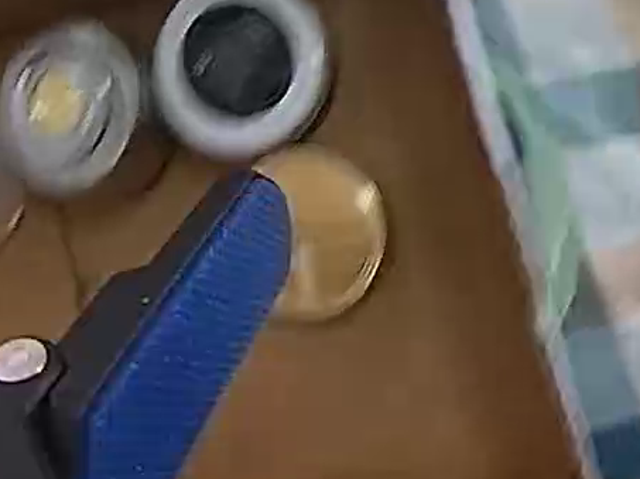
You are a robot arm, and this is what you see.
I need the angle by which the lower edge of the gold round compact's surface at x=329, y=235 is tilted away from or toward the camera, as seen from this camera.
away by 4°
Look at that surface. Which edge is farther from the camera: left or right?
left
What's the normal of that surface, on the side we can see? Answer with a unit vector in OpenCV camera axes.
[-0.27, 0.07, -0.96]
